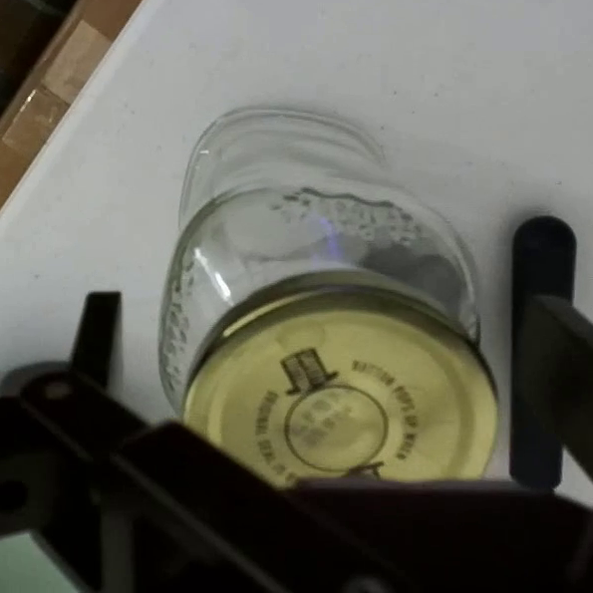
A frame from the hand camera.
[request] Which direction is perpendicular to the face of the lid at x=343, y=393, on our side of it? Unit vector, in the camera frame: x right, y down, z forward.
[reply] (0.07, 0.37, -0.93)
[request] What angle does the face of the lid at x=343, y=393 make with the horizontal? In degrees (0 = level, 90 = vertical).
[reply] 1 deg
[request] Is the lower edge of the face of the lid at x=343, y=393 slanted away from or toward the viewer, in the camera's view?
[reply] Away
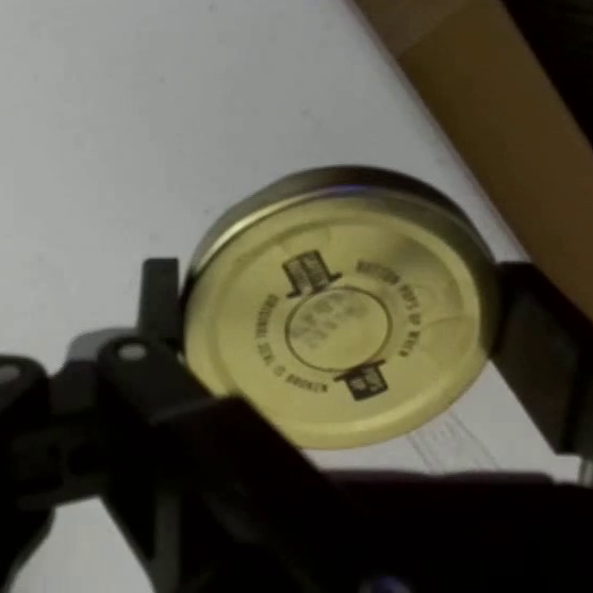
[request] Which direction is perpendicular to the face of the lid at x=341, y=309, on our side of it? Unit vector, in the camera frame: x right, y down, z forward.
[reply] (0.12, 0.49, -0.86)
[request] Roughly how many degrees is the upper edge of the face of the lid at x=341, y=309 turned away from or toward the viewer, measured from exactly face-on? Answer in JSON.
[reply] {"direction": "toward", "degrees": 31}
